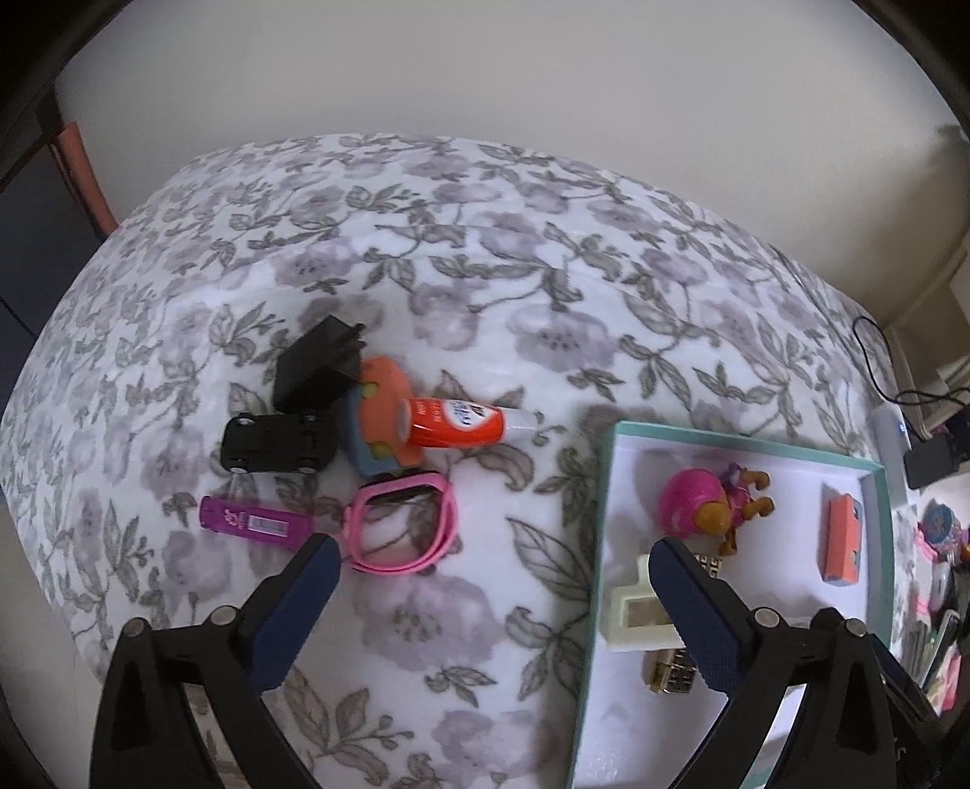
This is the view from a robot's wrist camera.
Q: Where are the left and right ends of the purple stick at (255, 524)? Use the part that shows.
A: (198, 510) and (313, 535)
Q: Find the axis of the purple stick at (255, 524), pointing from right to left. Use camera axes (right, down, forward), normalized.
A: [-1.00, -0.09, -0.04]
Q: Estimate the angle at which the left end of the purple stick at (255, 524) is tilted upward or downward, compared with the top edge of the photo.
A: 12 degrees up
